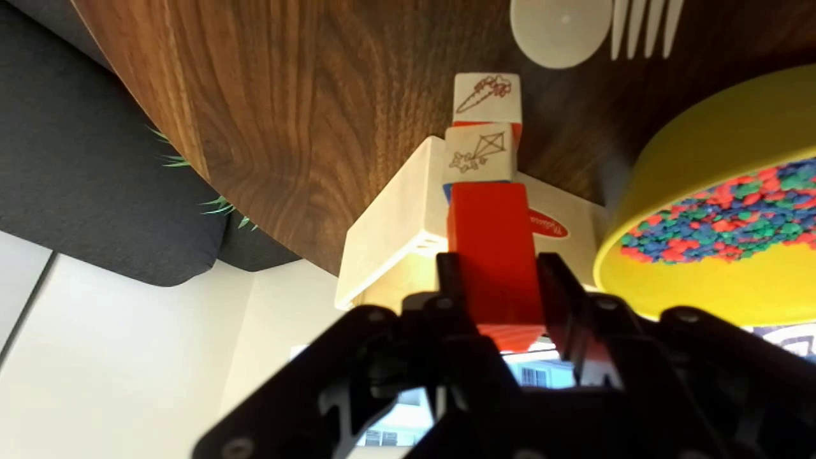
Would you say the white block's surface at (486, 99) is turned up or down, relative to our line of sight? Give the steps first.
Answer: Normal (right, down, forward): [-0.08, -0.48, -0.87]
Result: up
